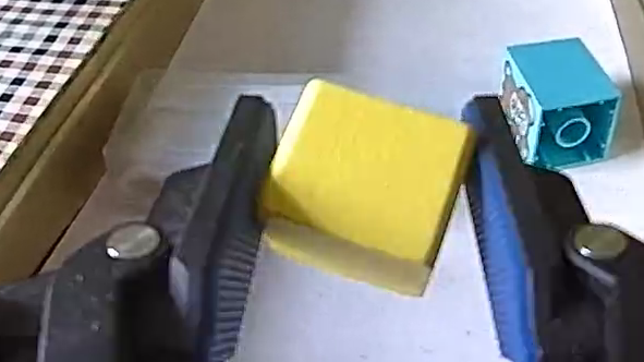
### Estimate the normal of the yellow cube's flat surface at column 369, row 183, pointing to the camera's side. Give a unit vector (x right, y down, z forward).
[-0.08, -0.30, -0.95]

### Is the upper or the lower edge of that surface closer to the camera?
Lower

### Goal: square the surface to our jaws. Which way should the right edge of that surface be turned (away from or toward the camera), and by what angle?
Turn it away from the camera by 2°

